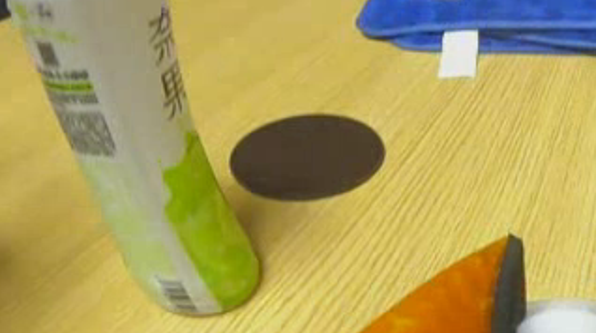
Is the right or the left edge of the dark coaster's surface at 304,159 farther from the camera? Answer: Left
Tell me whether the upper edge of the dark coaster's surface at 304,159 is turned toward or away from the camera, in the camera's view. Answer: Away
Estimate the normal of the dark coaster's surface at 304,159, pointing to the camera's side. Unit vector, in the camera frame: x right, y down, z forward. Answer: x=-0.17, y=-0.80, z=-0.58
